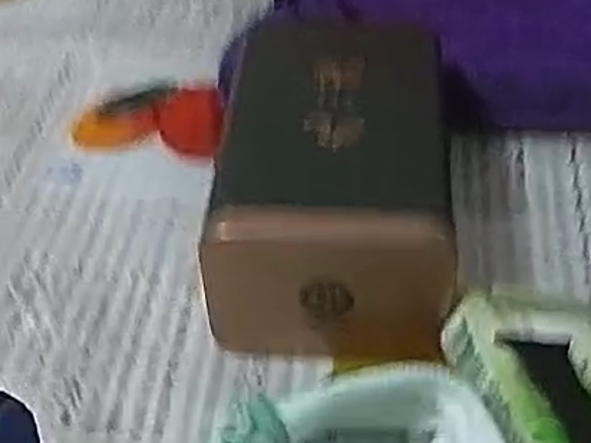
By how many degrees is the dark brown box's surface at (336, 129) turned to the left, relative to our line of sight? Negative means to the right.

0

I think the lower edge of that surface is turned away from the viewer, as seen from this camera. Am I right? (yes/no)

no

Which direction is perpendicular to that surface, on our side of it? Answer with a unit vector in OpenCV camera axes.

[-0.03, -0.69, -0.72]

